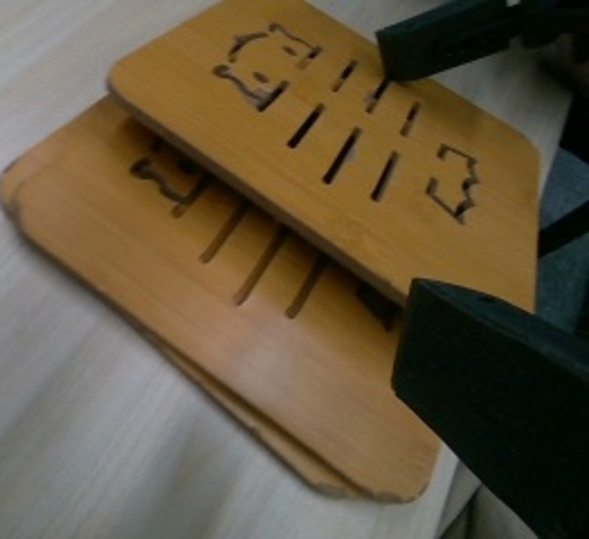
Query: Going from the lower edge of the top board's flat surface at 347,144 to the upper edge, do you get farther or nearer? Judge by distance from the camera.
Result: farther
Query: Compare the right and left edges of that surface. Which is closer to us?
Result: the left edge
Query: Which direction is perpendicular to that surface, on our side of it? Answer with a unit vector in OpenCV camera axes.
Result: (0.52, -0.52, -0.68)
